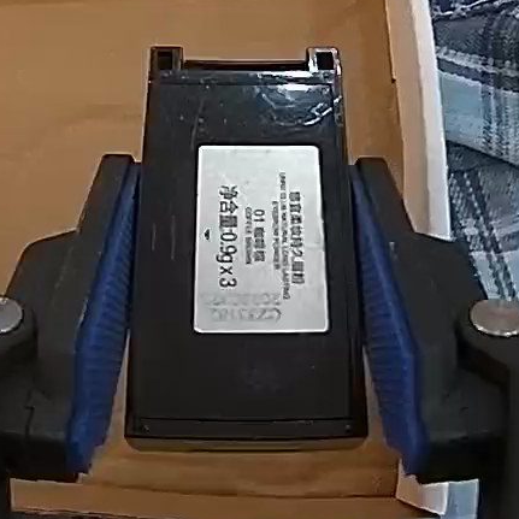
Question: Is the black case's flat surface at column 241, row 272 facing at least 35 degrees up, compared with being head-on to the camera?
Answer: No.

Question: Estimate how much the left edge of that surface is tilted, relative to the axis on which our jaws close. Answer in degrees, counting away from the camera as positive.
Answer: 3

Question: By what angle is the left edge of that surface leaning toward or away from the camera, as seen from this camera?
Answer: 2 degrees away from the camera.

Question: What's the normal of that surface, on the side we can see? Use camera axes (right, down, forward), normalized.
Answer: x=-0.01, y=-0.30, z=-0.95

